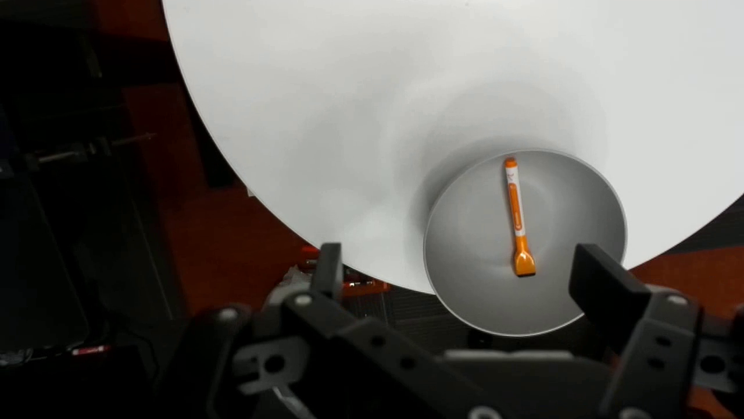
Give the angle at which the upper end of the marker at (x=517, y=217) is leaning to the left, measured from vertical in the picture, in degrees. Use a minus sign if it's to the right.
8

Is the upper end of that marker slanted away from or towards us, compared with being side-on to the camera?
Towards

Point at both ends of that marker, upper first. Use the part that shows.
(x=508, y=157) and (x=525, y=277)

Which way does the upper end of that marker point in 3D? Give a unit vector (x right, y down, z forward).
x=-0.23, y=-0.94, z=-0.27

